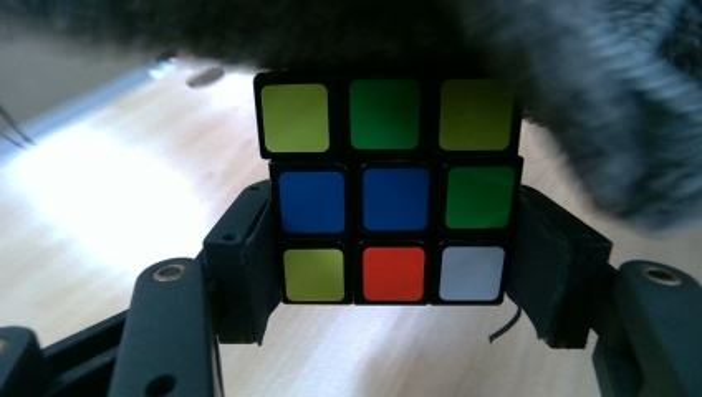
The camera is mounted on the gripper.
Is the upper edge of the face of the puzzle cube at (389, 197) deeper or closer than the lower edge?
closer
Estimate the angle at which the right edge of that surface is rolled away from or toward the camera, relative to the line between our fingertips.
toward the camera by 4°
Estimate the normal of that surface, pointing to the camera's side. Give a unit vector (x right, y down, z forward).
(-0.07, 0.29, -0.95)
